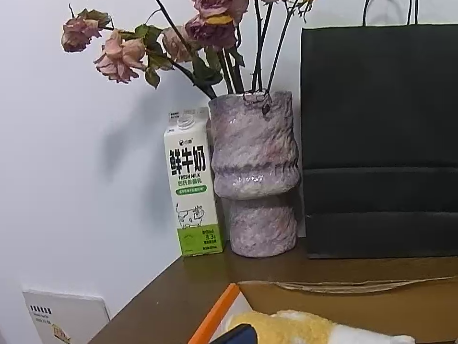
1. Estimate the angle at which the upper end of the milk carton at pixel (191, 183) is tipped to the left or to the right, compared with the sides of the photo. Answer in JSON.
{"direction": "left", "degrees": 8}
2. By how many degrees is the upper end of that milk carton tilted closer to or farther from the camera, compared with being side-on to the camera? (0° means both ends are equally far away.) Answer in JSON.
{"direction": "closer", "degrees": 6}
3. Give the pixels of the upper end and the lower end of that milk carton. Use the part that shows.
(184, 110) and (203, 255)
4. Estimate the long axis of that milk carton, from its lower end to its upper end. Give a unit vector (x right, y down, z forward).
x=-0.13, y=-0.99, z=-0.09
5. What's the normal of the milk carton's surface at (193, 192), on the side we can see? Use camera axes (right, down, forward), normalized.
x=-0.16, y=0.12, z=-0.98
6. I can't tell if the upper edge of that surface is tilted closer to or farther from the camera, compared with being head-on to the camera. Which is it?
closer
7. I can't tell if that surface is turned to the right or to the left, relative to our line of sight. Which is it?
left
